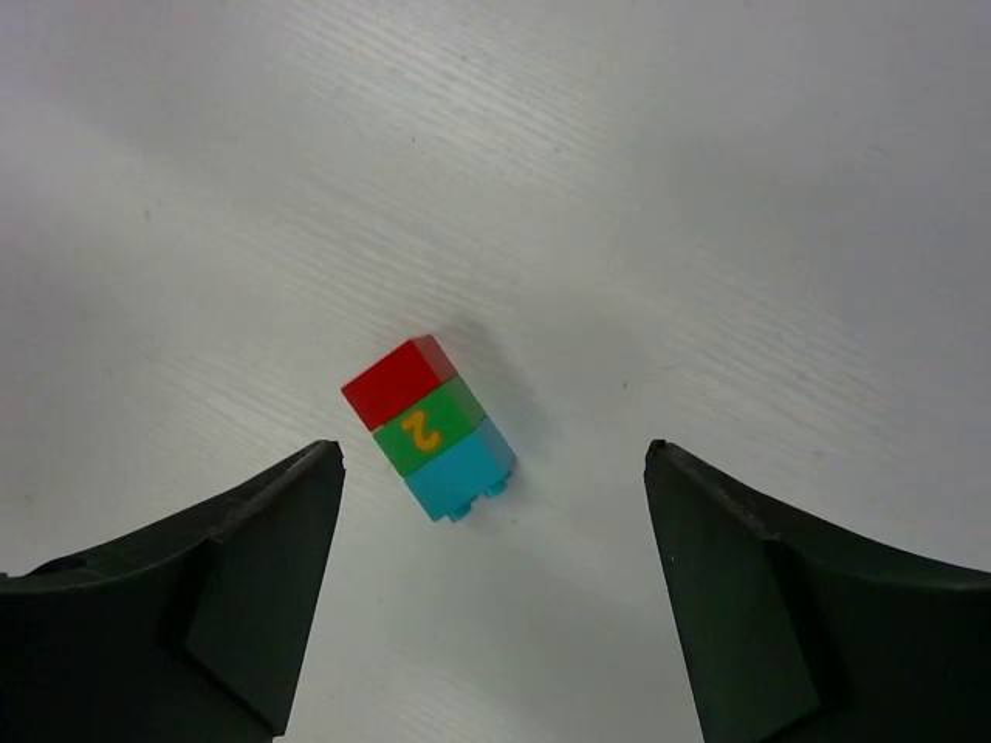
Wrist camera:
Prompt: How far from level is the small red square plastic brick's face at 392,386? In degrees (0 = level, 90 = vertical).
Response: 1 degree

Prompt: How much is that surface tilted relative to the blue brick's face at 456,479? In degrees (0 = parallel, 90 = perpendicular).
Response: 2 degrees

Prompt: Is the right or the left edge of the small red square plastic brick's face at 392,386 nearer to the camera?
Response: The right edge

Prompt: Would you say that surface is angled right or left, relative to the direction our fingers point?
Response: Left

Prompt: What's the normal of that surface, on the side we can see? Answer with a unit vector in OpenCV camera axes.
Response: x=-0.13, y=0.09, z=-0.99

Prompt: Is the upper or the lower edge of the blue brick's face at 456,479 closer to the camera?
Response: The upper edge

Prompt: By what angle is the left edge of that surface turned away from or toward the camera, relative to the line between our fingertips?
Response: 6 degrees away from the camera

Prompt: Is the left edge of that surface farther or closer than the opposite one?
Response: Farther

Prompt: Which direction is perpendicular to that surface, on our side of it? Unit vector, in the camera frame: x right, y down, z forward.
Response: x=-0.11, y=0.12, z=-0.99

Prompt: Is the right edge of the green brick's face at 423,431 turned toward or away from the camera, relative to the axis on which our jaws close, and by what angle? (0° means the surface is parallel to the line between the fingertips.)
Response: 7 degrees toward the camera

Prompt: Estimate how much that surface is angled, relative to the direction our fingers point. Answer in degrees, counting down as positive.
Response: -44

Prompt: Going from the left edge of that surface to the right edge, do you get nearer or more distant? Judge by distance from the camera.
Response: Nearer

